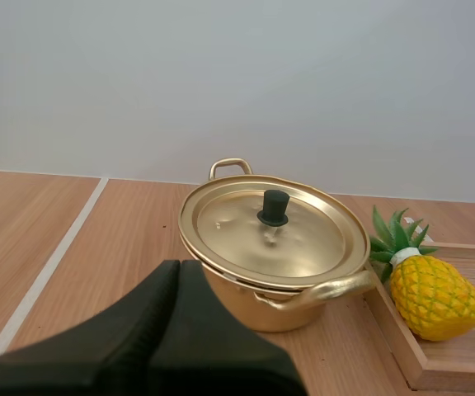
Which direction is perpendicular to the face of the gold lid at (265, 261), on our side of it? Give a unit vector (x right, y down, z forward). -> (0.10, -0.87, -0.49)
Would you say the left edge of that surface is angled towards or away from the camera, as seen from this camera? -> Towards
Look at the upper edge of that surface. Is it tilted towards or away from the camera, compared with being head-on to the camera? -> Away
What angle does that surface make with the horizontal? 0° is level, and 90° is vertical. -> 0°
